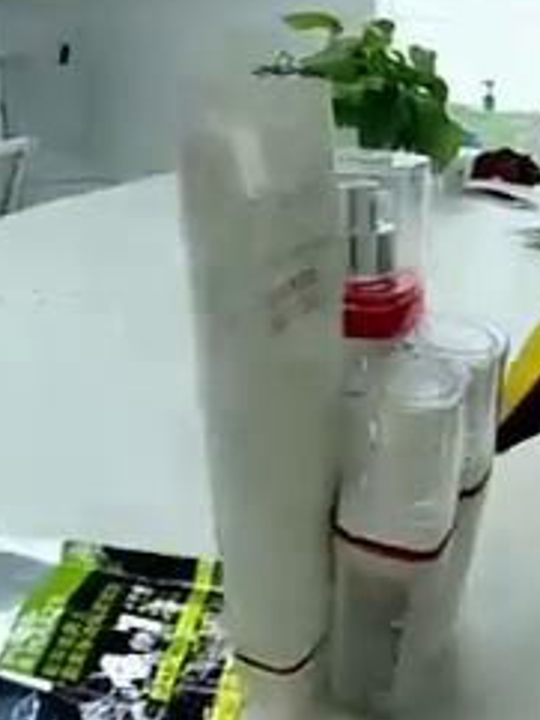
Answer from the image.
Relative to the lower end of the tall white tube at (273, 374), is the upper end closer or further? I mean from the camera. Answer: closer
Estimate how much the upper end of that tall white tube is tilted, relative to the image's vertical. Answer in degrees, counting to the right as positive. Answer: -2
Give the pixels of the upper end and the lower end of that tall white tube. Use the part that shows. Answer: (261, 78) and (286, 673)
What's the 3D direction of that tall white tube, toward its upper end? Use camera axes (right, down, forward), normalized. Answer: (-0.04, -0.93, -0.37)
